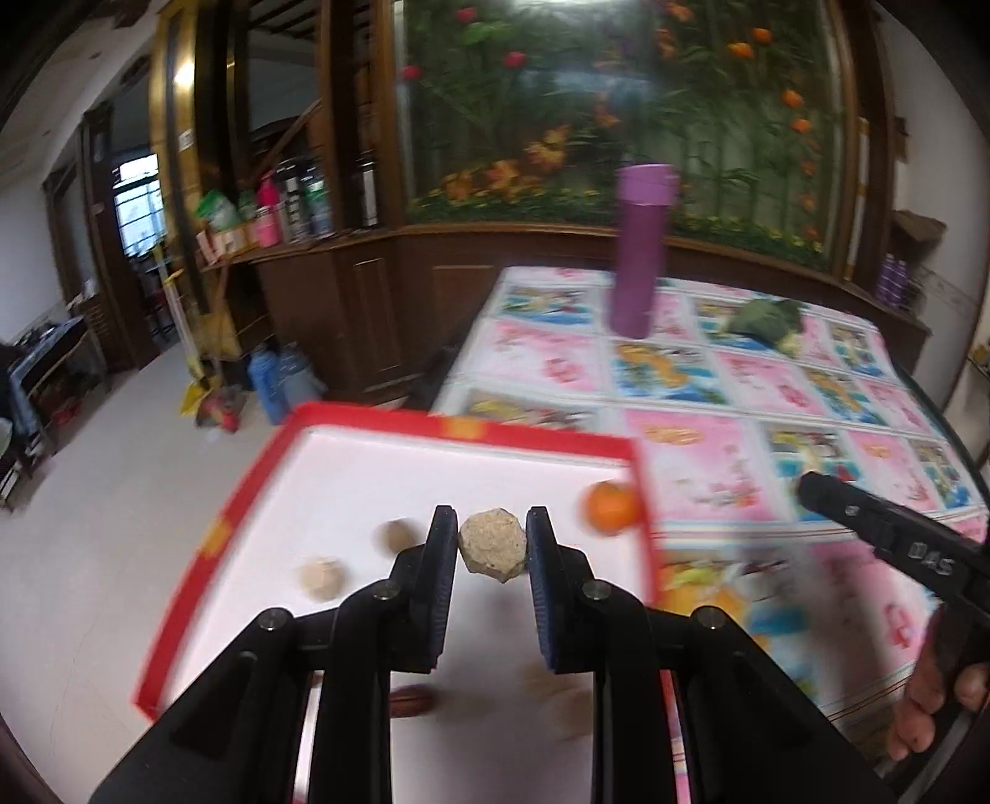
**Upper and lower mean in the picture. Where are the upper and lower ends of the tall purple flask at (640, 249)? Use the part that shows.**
(646, 161) and (628, 337)

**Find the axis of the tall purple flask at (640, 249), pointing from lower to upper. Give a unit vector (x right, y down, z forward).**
[-0.03, -0.80, -0.59]

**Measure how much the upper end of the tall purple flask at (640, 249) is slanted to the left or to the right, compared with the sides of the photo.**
6 deg to the right.

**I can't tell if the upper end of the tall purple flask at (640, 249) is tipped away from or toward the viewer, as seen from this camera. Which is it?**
Toward the viewer.

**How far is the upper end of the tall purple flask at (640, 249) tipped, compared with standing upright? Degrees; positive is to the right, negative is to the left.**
-3

